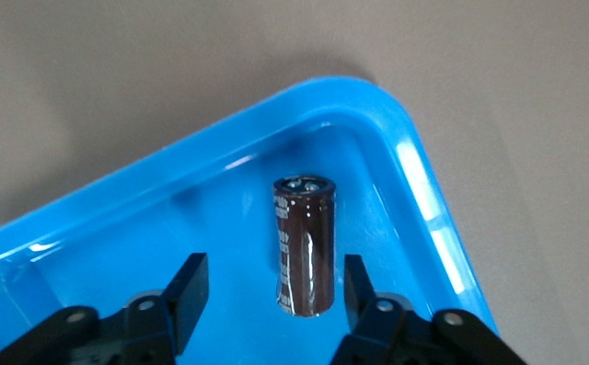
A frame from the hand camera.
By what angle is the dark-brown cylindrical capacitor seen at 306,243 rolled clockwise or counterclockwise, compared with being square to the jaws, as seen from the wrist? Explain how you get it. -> Ends: lower 307,316; upper 306,175
Axis, upper to lower (right, down, forward): (0.02, 0.94, 0.33)
Fingers: (0.01, -0.18, 0.98)
Result: 0°
